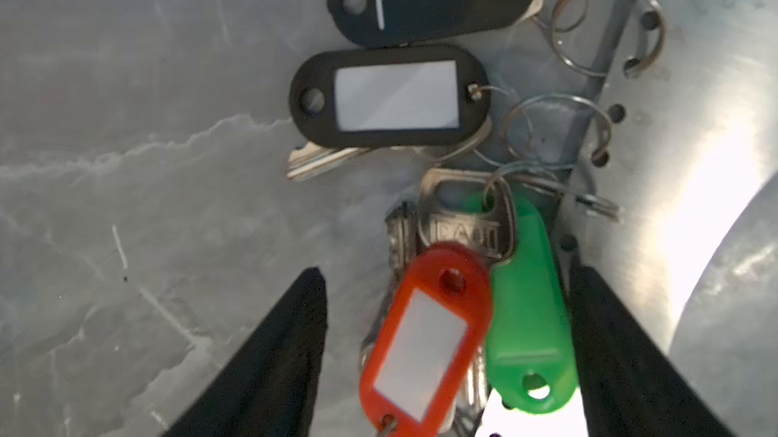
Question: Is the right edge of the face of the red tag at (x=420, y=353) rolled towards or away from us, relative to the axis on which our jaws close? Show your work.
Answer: Normal (right, down, forward): x=-0.34, y=0.38, z=-0.86
Line between the fingertips: x=0.99, y=0.02, z=-0.12
Result: towards us

